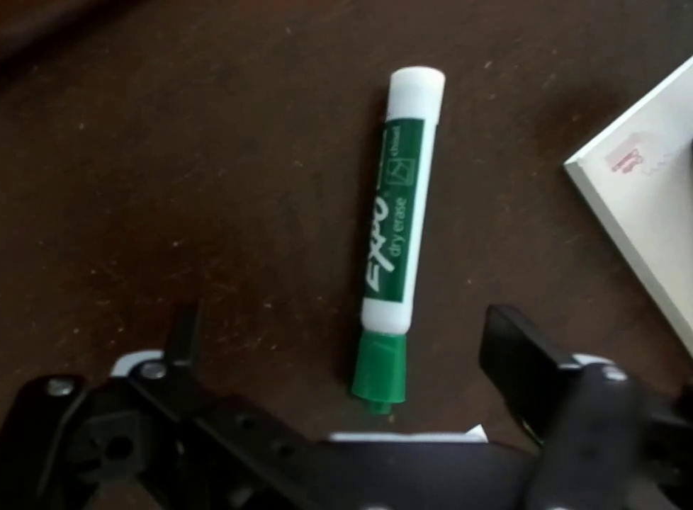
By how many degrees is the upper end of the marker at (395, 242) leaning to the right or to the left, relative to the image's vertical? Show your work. Ends: upper (420, 66); lower (370, 411)
Result: right by 8°
